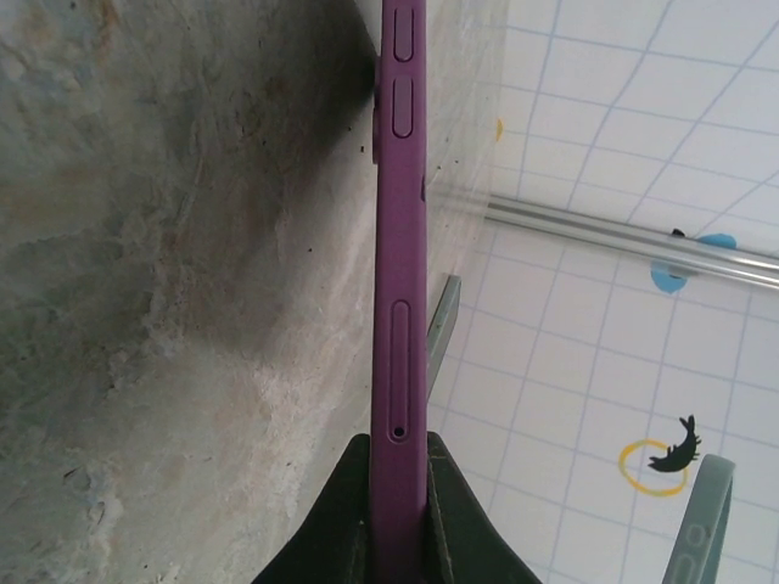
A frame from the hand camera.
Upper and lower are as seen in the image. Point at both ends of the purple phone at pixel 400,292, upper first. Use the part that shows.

402,0 and 397,583

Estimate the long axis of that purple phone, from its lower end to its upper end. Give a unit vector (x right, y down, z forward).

[0.01, -0.98, 0.19]

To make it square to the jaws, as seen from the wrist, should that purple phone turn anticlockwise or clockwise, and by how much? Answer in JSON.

{"turn": "anticlockwise", "degrees": 1}

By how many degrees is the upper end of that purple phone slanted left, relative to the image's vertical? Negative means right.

0

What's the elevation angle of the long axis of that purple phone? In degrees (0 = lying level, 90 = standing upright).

17°

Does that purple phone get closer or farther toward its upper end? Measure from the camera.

Farther

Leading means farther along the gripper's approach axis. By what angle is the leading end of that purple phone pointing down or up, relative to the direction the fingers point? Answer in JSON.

{"direction": "up", "degrees": 52}

